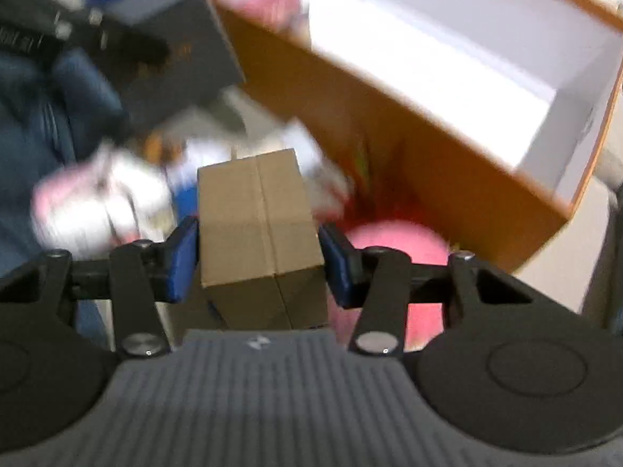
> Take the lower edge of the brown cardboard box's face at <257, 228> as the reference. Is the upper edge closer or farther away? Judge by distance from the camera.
farther away
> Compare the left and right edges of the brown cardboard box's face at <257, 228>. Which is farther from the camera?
the left edge
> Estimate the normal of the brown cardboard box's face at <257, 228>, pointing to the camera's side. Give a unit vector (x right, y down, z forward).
[-0.09, -0.55, -0.83]
